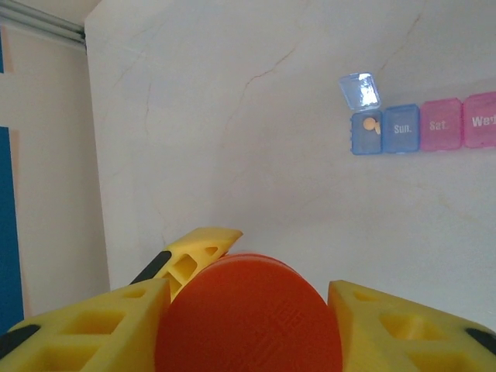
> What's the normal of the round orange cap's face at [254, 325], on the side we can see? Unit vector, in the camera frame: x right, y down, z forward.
(-0.02, -0.19, -0.98)
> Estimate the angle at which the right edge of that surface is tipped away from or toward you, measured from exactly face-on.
0°.
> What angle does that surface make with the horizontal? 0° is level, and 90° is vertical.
38°.
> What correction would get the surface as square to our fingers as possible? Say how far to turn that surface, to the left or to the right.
Turn it to the right by 1°.
